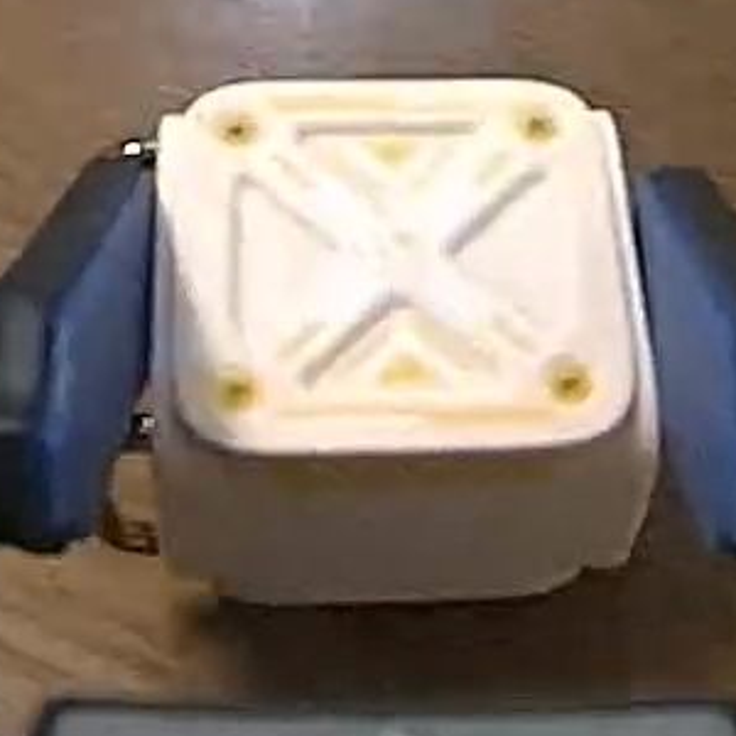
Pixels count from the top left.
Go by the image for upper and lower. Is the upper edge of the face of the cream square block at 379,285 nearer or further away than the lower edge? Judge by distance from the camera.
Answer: further away
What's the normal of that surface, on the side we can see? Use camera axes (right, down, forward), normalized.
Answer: [-0.01, -0.42, -0.91]
